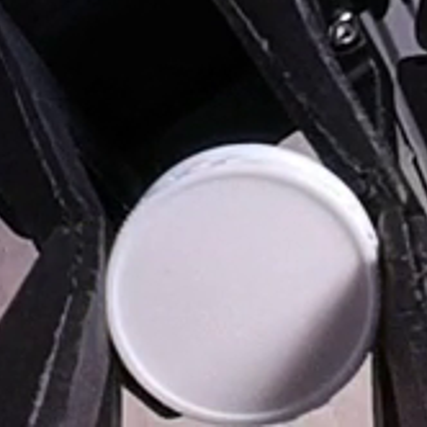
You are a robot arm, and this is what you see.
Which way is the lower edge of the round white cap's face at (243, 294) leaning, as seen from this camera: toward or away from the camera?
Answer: Away.
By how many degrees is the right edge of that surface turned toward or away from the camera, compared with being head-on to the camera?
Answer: Toward by 1 deg.
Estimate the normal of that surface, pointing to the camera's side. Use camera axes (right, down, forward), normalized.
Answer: [-0.05, 0.18, -0.98]
